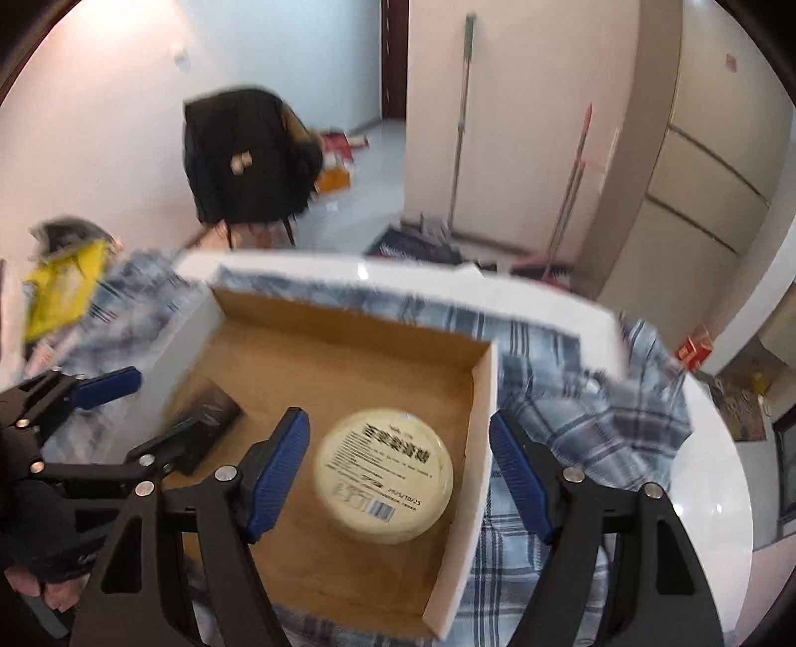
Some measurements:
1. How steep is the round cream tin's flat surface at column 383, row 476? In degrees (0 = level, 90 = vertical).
4 deg
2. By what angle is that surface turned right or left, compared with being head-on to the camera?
right by 2 deg
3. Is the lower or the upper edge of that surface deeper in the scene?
the upper edge
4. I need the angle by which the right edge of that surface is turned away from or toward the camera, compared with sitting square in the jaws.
away from the camera by 4 deg
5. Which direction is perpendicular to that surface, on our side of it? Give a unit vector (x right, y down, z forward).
x=0.08, y=-0.63, z=-0.77
